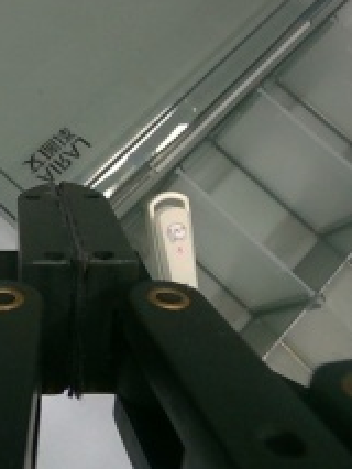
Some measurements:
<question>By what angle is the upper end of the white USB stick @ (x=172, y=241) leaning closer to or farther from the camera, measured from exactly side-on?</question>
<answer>3 degrees closer</answer>
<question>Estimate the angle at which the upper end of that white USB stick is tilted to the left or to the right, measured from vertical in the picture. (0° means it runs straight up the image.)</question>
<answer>8 degrees left</answer>
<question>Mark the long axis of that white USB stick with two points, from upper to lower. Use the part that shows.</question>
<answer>(x=165, y=193) and (x=178, y=289)</answer>
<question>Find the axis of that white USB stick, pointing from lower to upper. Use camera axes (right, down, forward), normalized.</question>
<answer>x=-0.14, y=-0.99, z=-0.04</answer>
